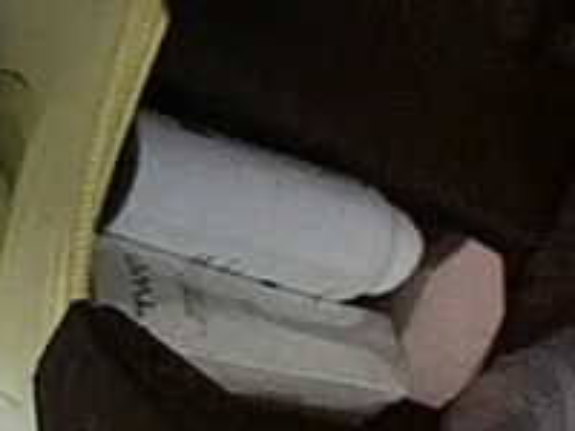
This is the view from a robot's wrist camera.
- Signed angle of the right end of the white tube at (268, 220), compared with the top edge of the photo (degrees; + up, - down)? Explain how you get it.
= Ends: right (417, 266); left (120, 173)
Result: -17
